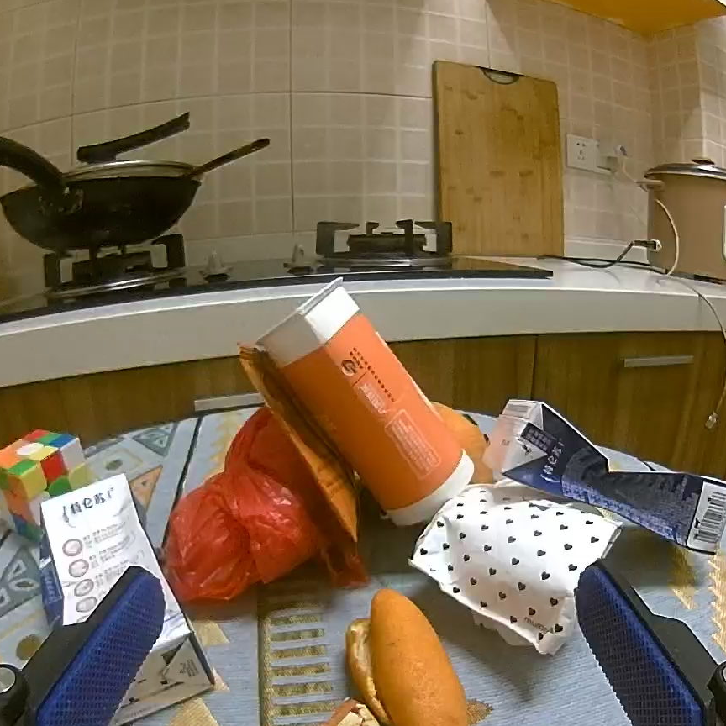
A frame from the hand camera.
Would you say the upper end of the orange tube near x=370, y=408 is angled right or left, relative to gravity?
Left
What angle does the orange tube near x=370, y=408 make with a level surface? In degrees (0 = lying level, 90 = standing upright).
56°
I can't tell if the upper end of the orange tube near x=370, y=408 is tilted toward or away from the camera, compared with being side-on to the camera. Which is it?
Toward the camera
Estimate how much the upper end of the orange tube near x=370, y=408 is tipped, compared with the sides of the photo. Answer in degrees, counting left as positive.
38
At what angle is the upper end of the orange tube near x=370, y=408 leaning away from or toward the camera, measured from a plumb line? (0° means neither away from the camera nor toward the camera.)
2° toward the camera
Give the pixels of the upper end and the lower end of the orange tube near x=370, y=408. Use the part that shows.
x=293, y=311 and x=447, y=504
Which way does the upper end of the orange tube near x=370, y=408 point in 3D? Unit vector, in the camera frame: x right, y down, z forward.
[-0.59, -0.76, -0.26]
